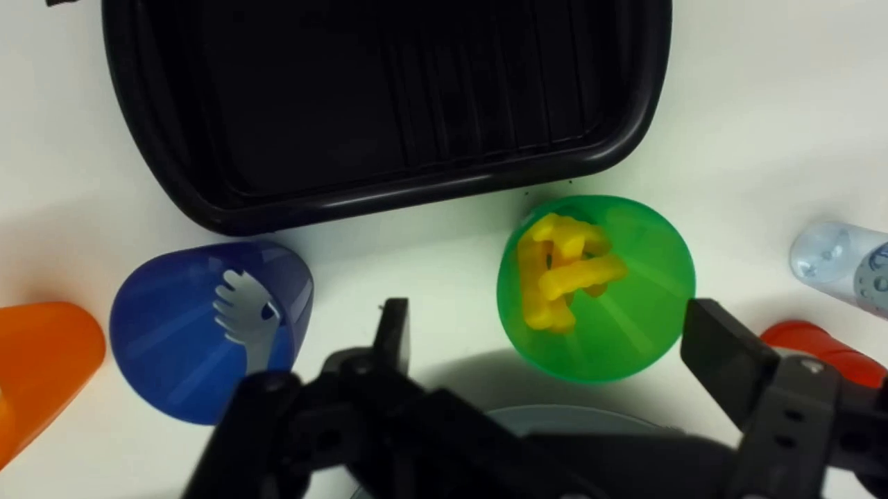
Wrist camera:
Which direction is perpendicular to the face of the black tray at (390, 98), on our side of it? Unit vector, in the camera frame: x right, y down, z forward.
(-0.05, 0.21, -0.98)
